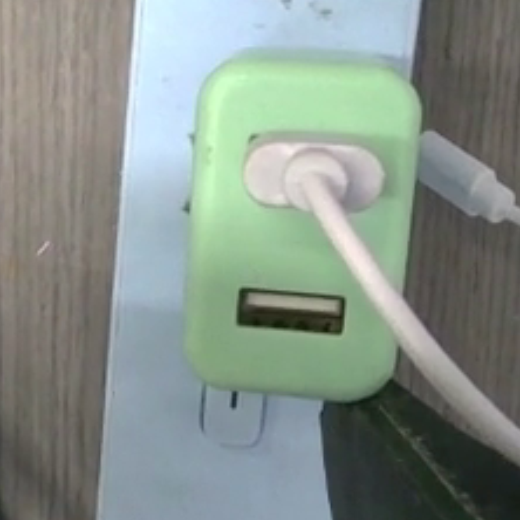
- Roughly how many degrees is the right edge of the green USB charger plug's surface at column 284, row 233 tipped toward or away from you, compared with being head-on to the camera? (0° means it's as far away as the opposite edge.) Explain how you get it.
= Normal (right, down, forward): (-0.08, 0.19, -0.98)
Result: Toward me by 3°.
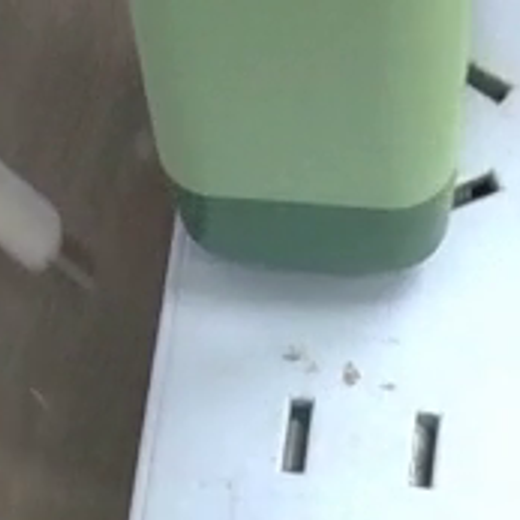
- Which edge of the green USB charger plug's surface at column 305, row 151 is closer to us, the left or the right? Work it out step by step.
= Normal (right, down, forward): (-0.14, 0.79, -0.60)
Result: The right edge.
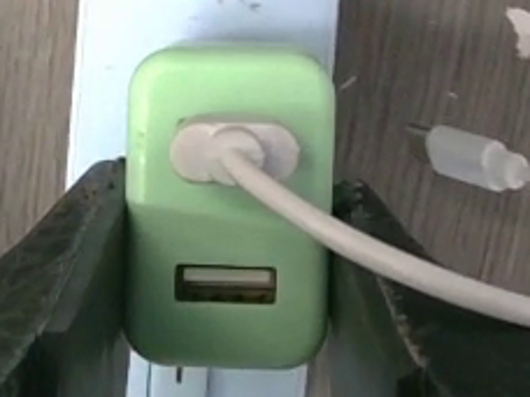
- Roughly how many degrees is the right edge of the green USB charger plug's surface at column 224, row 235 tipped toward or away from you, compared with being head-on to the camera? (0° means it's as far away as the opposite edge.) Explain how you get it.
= Normal (right, down, forward): (-0.03, 0.22, -0.98)
Result: Toward me by 4°.
